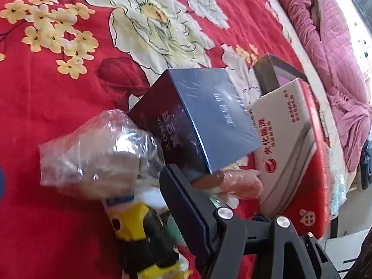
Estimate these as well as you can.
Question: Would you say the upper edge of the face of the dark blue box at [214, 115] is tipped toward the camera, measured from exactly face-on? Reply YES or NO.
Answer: NO

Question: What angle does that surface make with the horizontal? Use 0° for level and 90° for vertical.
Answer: 6°

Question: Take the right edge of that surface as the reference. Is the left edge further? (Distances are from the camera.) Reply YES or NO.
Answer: NO

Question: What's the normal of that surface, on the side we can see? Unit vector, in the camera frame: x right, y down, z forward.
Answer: [0.61, -0.33, -0.72]

